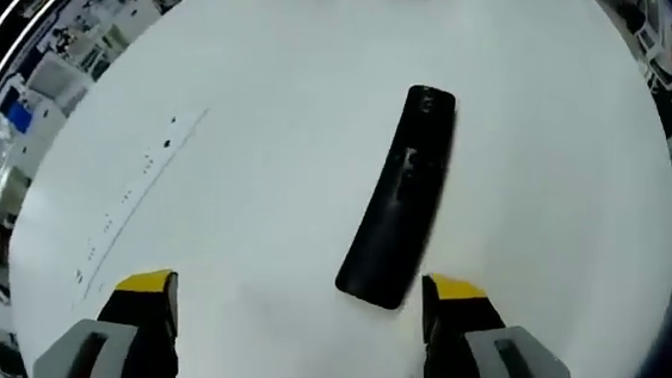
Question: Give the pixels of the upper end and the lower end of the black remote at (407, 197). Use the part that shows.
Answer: (435, 89) and (363, 300)

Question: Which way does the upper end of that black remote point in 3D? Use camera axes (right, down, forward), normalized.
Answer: (0.40, -0.87, 0.28)

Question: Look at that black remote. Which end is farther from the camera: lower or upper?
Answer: the upper end

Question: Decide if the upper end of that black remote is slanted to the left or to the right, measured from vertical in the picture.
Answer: to the right

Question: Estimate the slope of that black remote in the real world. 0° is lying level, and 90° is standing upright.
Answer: 1°

